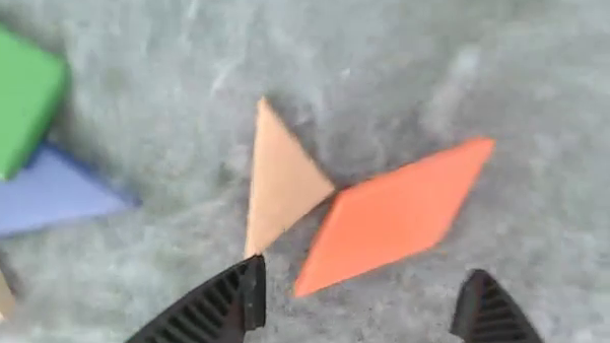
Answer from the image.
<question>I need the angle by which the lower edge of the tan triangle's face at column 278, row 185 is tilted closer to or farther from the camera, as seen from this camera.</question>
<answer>12° farther from the camera</answer>
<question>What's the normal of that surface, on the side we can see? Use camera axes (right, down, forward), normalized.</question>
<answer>x=0.02, y=0.18, z=-0.98</answer>
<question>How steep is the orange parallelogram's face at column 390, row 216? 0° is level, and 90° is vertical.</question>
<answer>6°</answer>
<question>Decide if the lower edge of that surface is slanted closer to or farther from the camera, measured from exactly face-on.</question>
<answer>Farther from the camera</answer>
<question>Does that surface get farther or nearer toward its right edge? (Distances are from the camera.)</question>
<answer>Farther</answer>
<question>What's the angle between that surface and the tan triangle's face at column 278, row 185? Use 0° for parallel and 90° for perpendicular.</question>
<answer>7°</answer>
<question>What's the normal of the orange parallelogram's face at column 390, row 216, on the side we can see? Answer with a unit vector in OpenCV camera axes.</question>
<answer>x=0.12, y=0.25, z=-0.96</answer>
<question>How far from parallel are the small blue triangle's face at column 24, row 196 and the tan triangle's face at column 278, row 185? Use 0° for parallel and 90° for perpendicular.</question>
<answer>3°</answer>
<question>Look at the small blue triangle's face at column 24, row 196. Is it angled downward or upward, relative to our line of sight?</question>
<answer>Downward</answer>
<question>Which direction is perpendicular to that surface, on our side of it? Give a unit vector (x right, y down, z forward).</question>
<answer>x=0.06, y=0.22, z=-0.97</answer>
